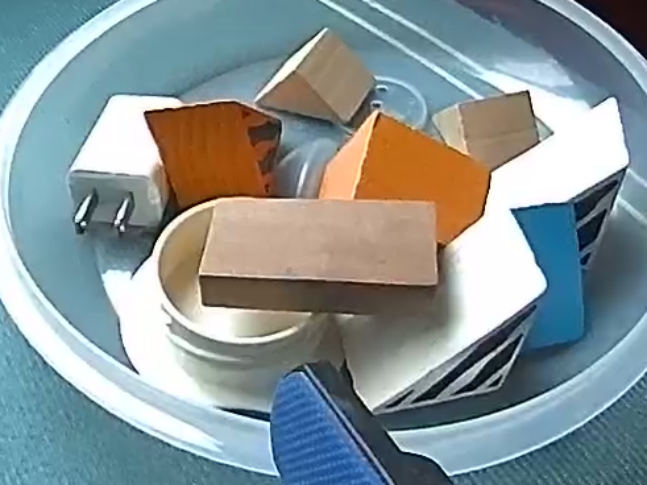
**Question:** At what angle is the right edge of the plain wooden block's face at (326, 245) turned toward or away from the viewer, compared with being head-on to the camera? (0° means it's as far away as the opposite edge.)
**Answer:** 0°

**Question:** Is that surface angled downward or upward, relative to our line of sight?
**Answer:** Up

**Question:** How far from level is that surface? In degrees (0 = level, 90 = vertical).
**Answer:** 2°

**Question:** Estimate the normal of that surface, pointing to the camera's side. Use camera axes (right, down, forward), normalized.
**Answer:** [0.00, -0.67, -0.75]

